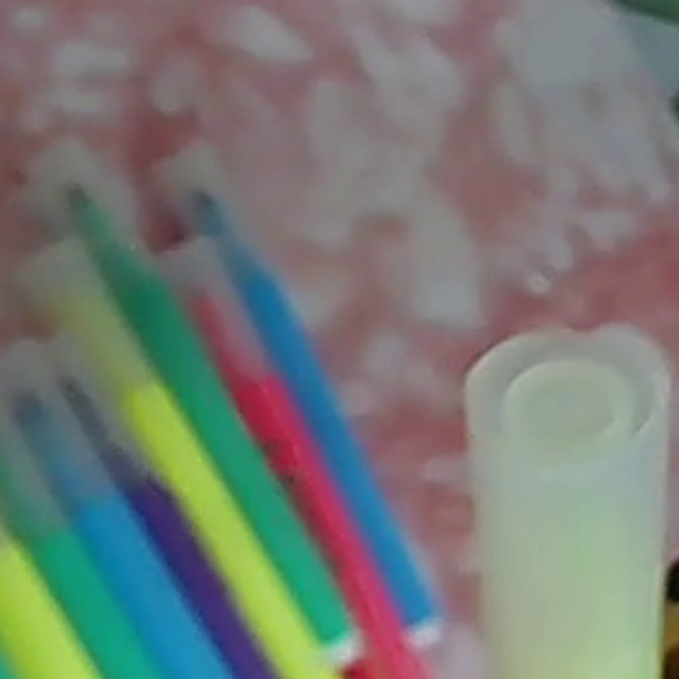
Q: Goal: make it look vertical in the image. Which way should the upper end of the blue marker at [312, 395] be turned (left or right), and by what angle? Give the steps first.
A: Ends: upper [187, 152]; lower [434, 635]
Result: Turn it 27 degrees right.
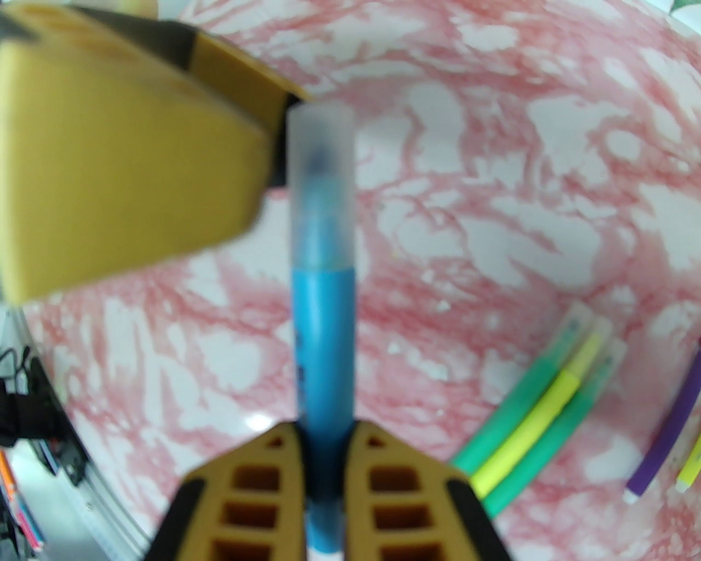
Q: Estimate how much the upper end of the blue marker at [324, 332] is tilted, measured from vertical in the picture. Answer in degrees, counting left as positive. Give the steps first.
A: Ends: upper [323, 103]; lower [326, 553]
Result: 0
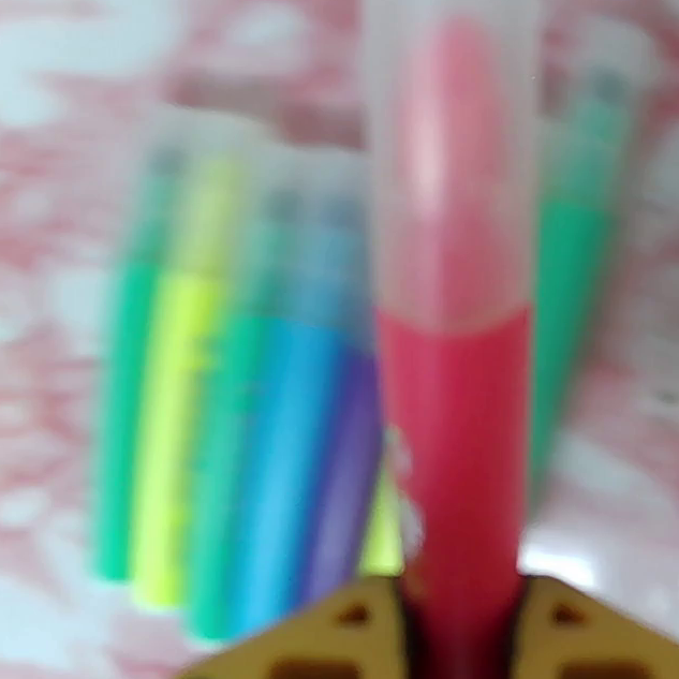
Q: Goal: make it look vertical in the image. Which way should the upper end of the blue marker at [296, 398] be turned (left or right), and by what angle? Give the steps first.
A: Ends: upper [351, 153]; lower [255, 639]
Result: Turn it 11 degrees left.
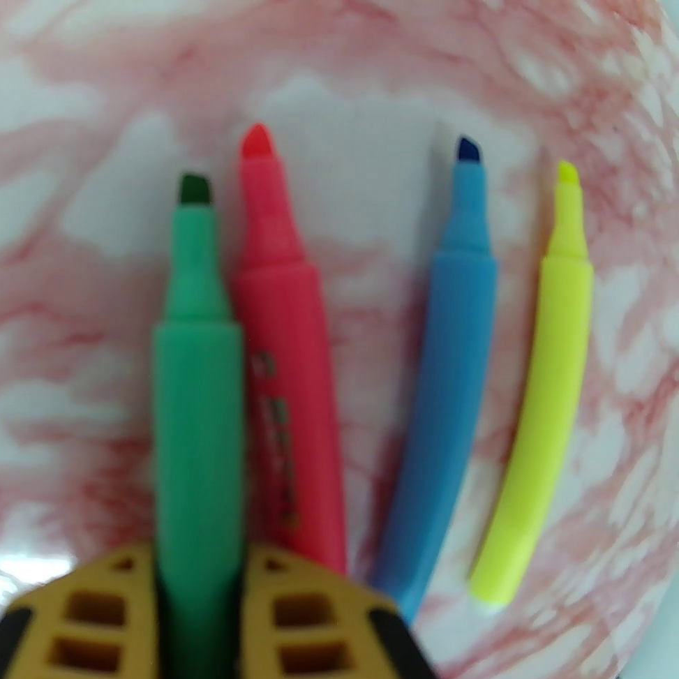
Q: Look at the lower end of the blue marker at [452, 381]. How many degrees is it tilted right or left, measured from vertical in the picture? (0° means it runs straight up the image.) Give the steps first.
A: Ends: lower [385, 616]; upper [468, 137]
Result: 10 degrees left.
